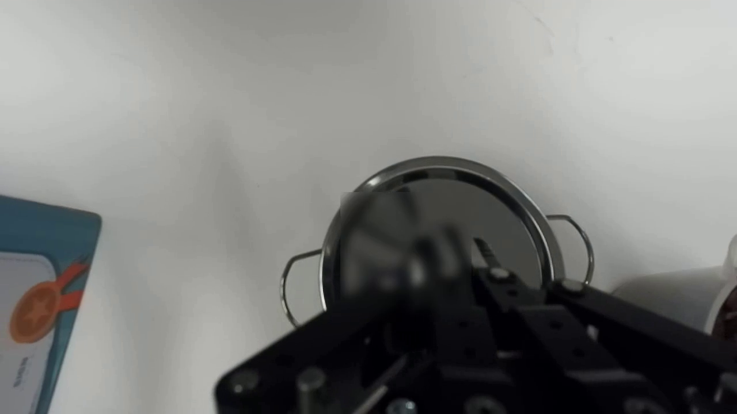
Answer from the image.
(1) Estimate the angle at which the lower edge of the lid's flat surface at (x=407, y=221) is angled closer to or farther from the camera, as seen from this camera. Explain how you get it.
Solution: Normal (right, down, forward): (0.02, -0.25, -0.97)
Result: 13° closer.
